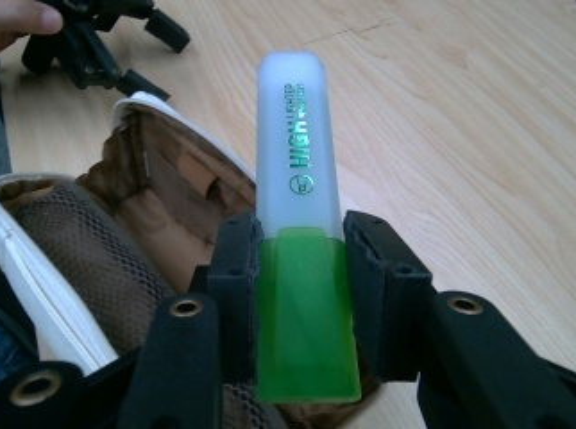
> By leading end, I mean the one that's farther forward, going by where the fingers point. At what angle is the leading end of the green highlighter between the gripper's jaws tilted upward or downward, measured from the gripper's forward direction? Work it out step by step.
Ends: upper (288, 51); lower (312, 402)
Axis, lower to upper (right, down, forward): [-0.05, -0.89, 0.46]
Fingers: [-0.05, -0.31, 0.95]
Result: 45 degrees upward
